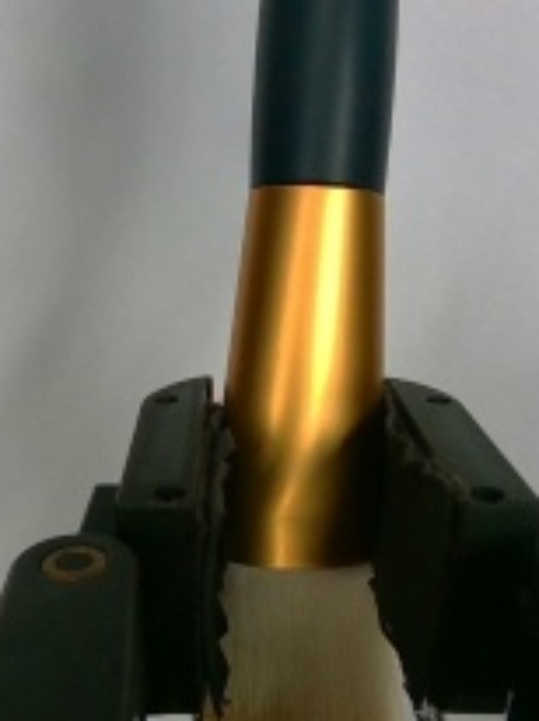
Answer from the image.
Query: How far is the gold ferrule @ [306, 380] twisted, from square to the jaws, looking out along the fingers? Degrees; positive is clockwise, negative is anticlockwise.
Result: 4
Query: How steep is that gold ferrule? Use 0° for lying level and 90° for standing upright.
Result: 14 degrees
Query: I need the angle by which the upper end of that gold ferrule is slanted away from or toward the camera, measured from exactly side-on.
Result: Away from the camera by 4 degrees
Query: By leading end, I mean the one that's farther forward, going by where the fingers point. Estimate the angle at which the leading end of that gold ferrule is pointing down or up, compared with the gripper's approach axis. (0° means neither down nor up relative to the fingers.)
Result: Up by 72 degrees
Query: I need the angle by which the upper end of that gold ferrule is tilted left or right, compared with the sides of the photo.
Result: Right by 4 degrees
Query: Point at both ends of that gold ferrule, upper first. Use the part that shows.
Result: [317, 188] and [294, 568]
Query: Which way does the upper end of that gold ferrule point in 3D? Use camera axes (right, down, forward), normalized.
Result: [0.06, -0.99, 0.09]
